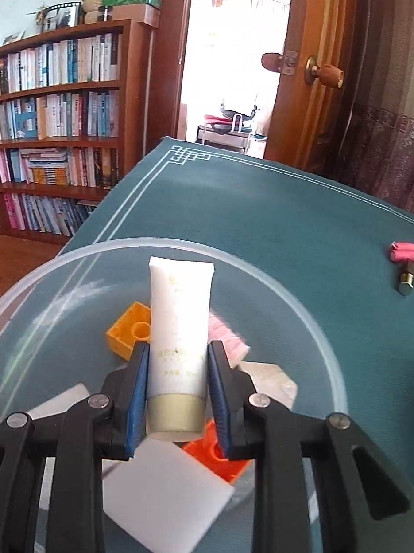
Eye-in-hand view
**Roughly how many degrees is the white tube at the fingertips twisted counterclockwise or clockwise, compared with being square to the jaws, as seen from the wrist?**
3 deg clockwise.

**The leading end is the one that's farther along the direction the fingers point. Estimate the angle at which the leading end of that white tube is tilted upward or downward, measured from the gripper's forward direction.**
50 deg upward.

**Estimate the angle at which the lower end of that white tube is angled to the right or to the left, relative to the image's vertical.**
3 deg to the left.

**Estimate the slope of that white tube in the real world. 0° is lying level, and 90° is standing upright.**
20 deg.

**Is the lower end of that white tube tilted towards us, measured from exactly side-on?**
Yes.

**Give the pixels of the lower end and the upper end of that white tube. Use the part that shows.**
(173, 441) and (181, 258)

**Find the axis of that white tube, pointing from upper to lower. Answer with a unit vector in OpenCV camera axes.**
x=0.00, y=0.91, z=-0.42

